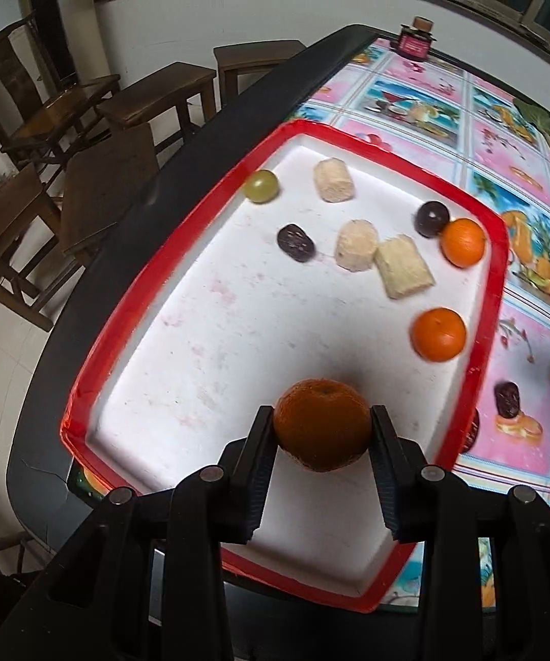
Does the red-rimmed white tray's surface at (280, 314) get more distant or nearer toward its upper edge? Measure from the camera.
More distant.
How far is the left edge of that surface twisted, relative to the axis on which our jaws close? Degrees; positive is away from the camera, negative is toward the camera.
-7
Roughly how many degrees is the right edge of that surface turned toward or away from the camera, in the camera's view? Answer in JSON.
{"direction": "none", "degrees": 0}
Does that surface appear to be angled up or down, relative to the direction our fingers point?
Up.
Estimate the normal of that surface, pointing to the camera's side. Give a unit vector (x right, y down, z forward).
[-0.01, -0.32, -0.95]
